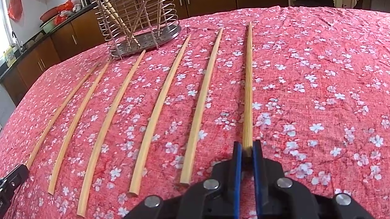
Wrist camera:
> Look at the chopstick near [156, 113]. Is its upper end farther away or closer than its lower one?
Farther away.
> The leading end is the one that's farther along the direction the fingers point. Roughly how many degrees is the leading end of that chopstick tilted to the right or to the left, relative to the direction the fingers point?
Left by 4 degrees.
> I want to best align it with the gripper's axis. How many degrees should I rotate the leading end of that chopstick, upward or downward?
Turn it down by 27 degrees.
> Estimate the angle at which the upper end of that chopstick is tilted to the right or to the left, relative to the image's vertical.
Right by 19 degrees.
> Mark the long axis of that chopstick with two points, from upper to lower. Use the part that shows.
[189, 34] and [133, 194]
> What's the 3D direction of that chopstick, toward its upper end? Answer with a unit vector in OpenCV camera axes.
[0.13, -0.70, 0.70]
